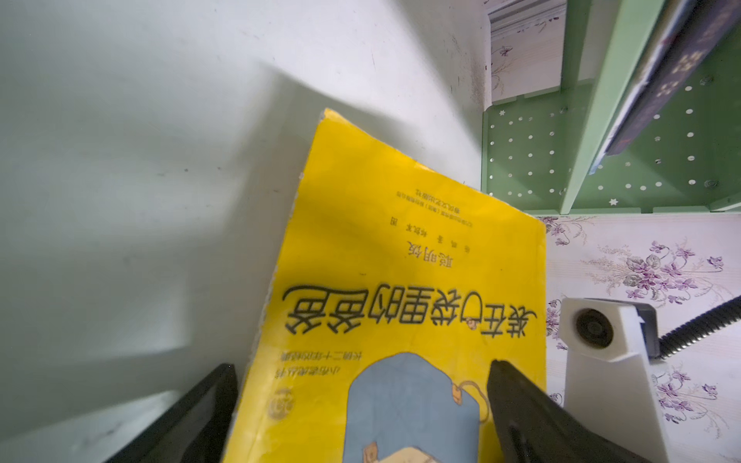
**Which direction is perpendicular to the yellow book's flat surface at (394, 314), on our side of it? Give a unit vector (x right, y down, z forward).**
[0.49, -0.15, -0.86]

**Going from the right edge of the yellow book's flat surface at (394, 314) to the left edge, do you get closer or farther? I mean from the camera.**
Closer.

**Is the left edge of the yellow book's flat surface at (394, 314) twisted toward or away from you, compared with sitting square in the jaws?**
Toward.

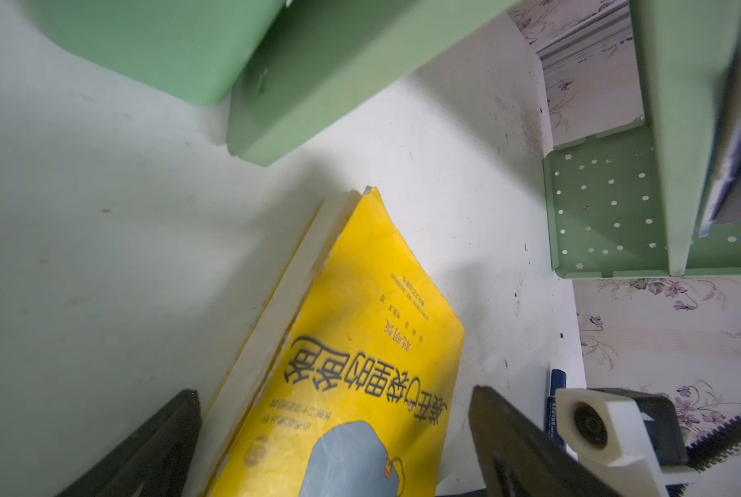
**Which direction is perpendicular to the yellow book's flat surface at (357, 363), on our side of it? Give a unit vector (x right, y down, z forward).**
[0.75, -0.10, -0.65]

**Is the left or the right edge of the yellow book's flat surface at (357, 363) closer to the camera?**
Left.

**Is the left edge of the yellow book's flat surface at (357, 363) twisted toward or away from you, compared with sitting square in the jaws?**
Toward.

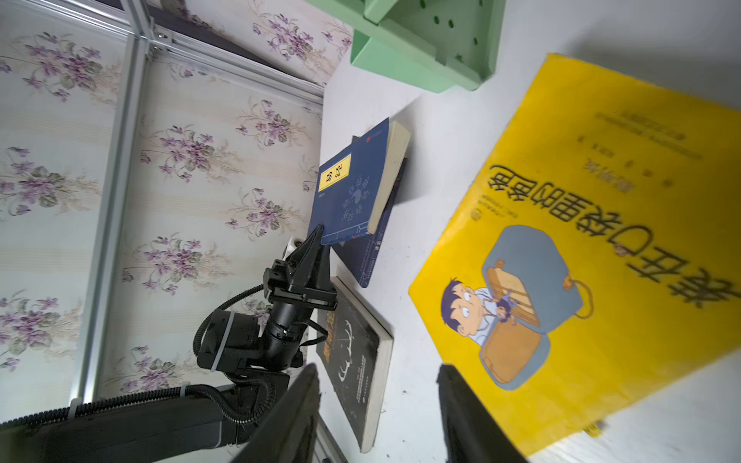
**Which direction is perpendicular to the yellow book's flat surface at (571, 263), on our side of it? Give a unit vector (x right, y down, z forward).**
[-0.88, -0.04, -0.48]

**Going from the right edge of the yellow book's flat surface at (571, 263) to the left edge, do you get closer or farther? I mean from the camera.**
Farther.

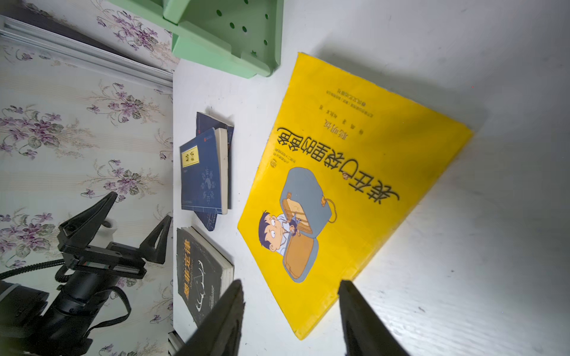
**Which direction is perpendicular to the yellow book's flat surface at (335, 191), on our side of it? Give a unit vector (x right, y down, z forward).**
[-0.72, 0.01, -0.70]

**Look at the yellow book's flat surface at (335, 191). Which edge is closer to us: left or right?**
Right.

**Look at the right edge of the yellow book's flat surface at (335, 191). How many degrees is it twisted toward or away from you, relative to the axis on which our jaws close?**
45 degrees toward.

